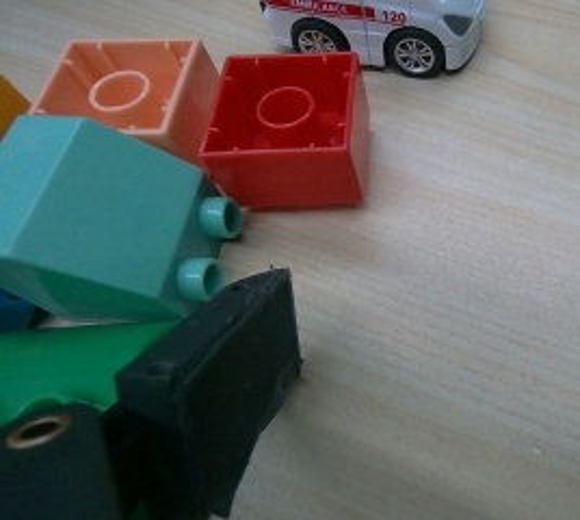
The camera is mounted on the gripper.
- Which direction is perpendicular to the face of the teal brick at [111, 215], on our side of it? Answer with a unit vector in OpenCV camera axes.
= x=0.49, y=-0.28, z=-0.83
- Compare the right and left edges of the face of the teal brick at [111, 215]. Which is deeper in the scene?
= the right edge
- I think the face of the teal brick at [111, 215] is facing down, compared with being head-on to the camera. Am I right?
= no
